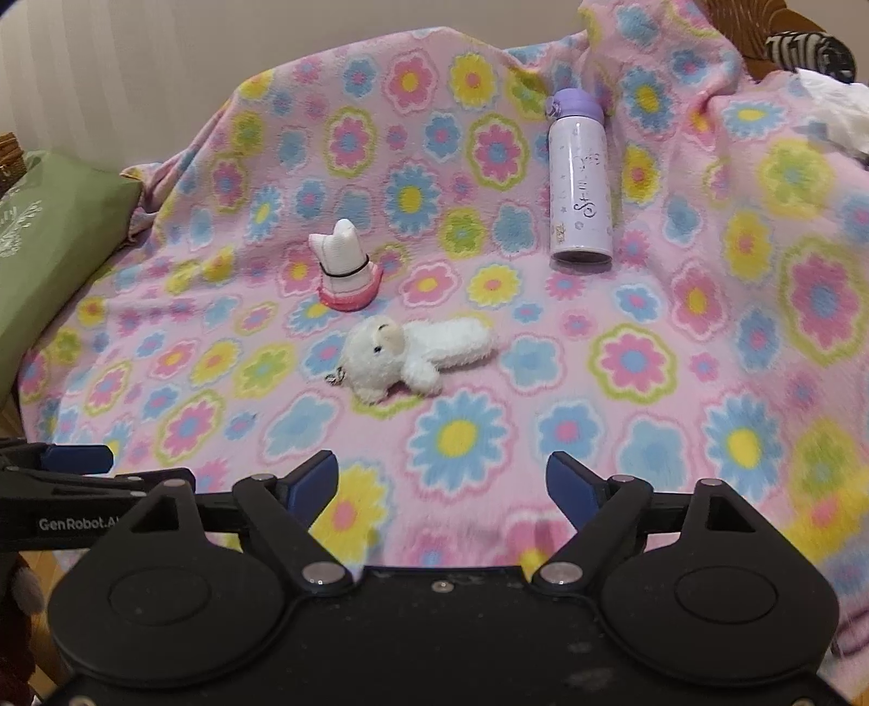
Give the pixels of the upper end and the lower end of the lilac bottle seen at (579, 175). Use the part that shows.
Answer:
(571, 88) and (583, 264)
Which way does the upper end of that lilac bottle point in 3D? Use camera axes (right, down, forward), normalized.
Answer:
(0.04, -1.00, 0.01)
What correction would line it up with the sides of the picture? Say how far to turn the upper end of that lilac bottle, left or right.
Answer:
turn it right by 4 deg
